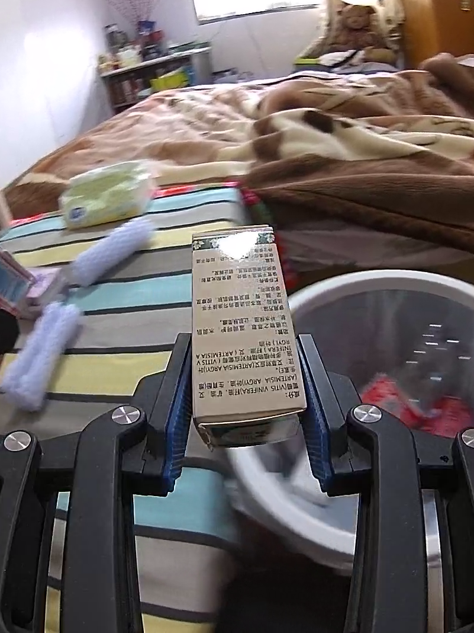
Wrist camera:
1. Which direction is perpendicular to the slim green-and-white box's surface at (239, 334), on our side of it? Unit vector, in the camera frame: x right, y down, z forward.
(-0.08, -0.53, -0.84)
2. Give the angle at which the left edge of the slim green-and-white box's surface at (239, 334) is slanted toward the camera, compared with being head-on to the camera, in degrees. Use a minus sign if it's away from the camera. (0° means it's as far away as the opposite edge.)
-5
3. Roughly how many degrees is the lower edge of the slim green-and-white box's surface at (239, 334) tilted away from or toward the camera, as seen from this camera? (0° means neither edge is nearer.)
Toward the camera by 29°.
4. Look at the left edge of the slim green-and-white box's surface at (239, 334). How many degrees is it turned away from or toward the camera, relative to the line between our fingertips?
Away from the camera by 4°.
